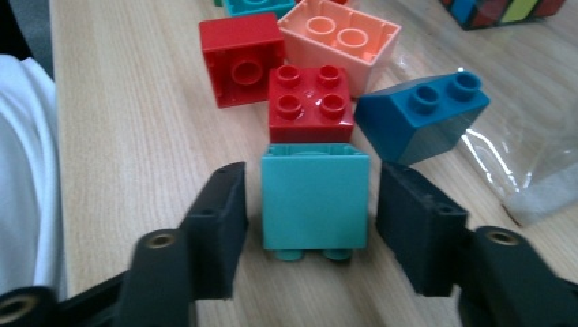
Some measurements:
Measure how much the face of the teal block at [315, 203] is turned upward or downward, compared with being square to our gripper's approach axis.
Upward by 9°
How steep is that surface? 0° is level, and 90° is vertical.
40°
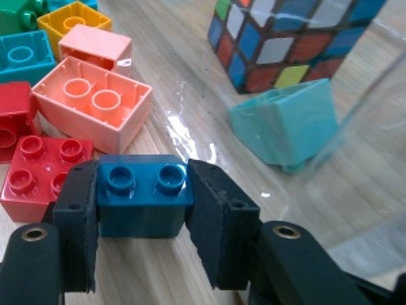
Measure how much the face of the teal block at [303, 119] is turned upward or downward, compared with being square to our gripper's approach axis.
Upward by 8°
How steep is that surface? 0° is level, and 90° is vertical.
47°
